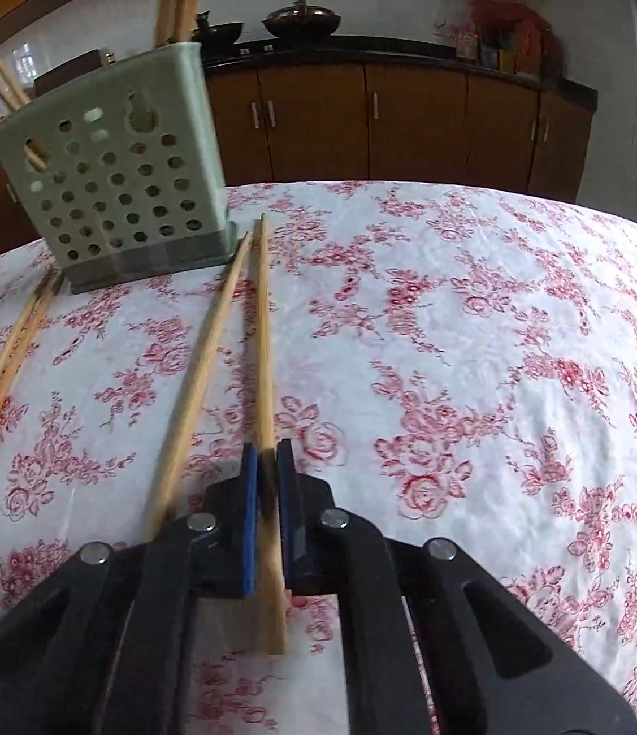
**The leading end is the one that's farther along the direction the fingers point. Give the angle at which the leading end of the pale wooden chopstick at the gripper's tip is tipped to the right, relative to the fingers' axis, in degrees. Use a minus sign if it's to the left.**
-1

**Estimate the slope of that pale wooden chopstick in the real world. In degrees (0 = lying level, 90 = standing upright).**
0°

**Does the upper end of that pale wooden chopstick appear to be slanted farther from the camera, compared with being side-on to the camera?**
yes

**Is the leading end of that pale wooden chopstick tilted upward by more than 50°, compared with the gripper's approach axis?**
no

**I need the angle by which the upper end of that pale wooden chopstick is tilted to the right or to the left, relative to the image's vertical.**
left by 1°

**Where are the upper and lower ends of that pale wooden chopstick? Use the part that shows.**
[262, 214] and [272, 654]

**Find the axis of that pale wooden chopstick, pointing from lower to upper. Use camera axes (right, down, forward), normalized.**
x=-0.11, y=-0.77, z=0.62

